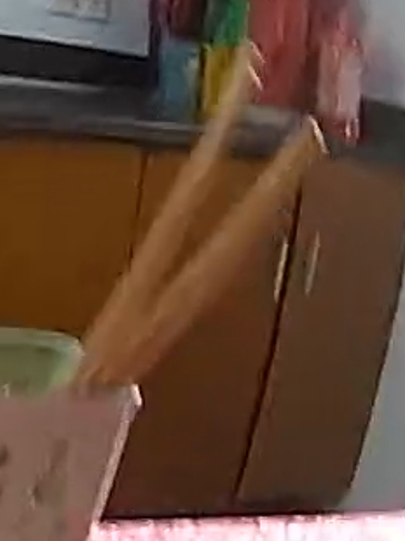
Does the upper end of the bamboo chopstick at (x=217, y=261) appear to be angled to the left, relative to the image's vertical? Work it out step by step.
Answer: Ends: upper (x=318, y=127); lower (x=108, y=389)
Result: No
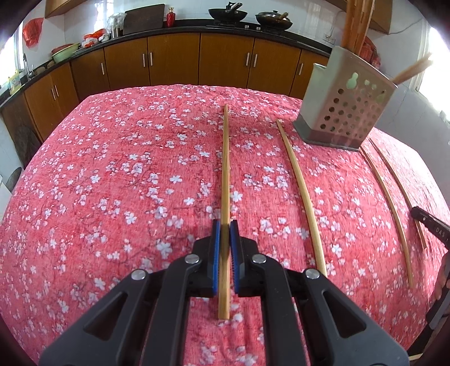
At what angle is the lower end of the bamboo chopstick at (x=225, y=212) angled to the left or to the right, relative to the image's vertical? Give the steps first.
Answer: Ends: lower (x=223, y=319); upper (x=226, y=104)
Result: 1 deg to the left
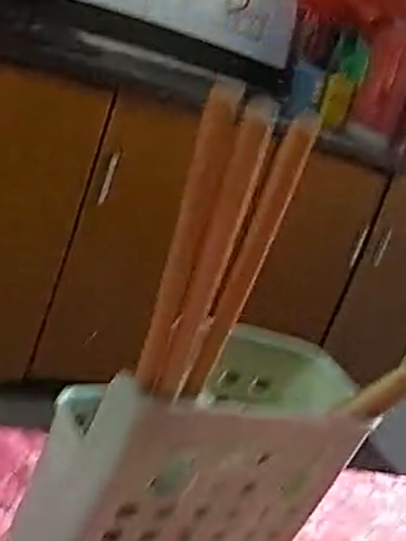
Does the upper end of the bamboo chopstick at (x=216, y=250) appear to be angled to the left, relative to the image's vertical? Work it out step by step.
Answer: Ends: upper (x=261, y=104); lower (x=164, y=395)
Result: No
